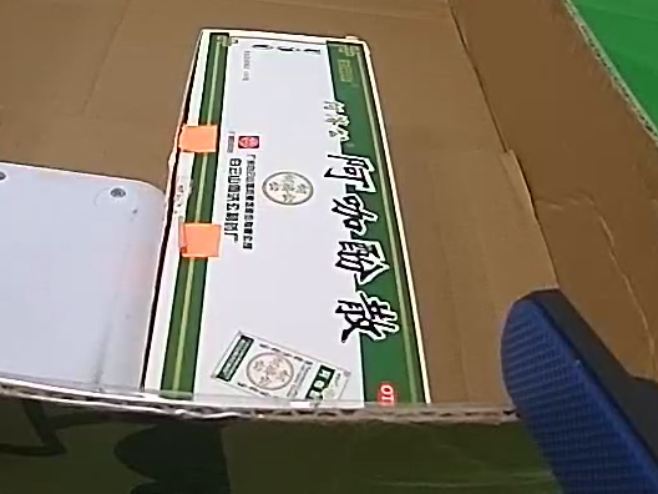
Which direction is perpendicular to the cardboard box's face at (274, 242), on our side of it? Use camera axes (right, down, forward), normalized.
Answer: x=0.15, y=-0.74, z=-0.66
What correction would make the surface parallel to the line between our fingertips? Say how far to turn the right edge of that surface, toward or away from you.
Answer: turn it toward me by 2°
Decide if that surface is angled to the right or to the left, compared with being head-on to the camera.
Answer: to the right
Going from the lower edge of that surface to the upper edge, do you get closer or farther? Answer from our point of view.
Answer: farther
